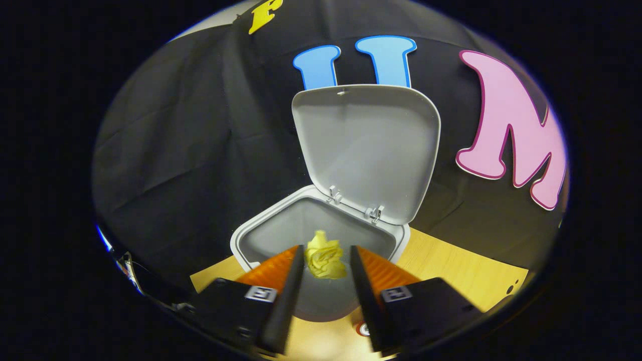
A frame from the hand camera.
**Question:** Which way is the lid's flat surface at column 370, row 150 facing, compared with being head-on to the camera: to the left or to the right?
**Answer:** left

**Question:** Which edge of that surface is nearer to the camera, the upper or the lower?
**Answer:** upper

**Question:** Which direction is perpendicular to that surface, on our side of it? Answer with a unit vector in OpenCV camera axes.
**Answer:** x=-0.71, y=0.50, z=-0.50

